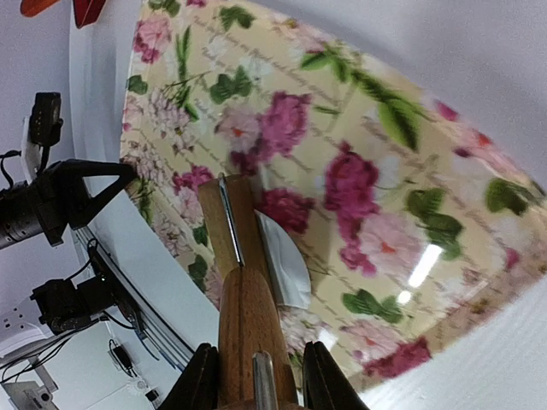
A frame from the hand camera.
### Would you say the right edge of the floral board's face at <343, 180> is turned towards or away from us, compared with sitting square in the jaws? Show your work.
Normal (right, down, forward): [-0.61, 0.33, -0.72]
Line between the fingertips: [1.00, -0.01, 0.02]
Result: Towards

